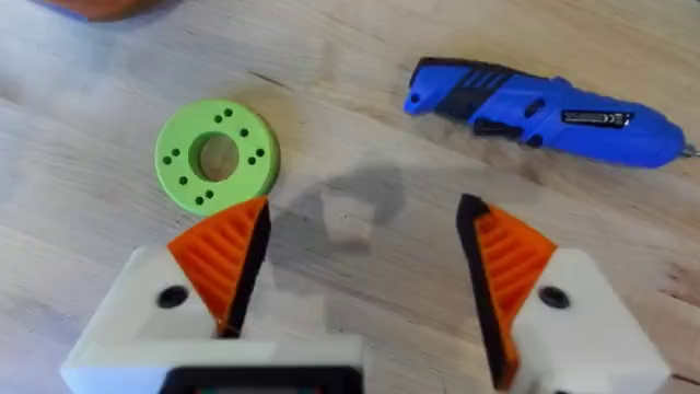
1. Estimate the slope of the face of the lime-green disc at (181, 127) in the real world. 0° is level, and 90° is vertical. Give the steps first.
Normal (right, down, forward): [0.00, 0.00, -1.00]
Up: [0.00, 0.00, -1.00]
Result: 0 degrees
